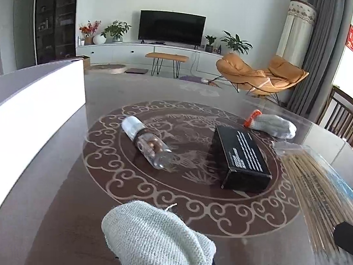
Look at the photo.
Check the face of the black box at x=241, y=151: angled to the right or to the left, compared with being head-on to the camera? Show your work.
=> Normal (right, down, forward): x=0.15, y=-0.85, z=-0.51
Result: right
